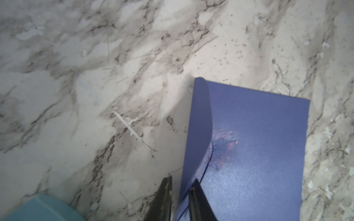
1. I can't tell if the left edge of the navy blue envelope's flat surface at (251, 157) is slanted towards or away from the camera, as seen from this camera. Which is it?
towards
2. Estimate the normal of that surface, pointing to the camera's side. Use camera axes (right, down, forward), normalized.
x=0.13, y=-0.09, z=-0.99
